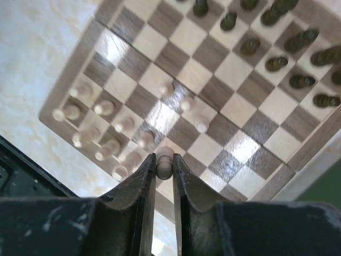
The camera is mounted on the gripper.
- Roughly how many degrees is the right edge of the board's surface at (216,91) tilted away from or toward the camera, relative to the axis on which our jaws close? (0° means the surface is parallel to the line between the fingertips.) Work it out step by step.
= Normal (right, down, forward): (-0.12, 0.16, -0.98)
Line between the fingertips: (1.00, 0.01, 0.01)
Result: Toward by 8 degrees
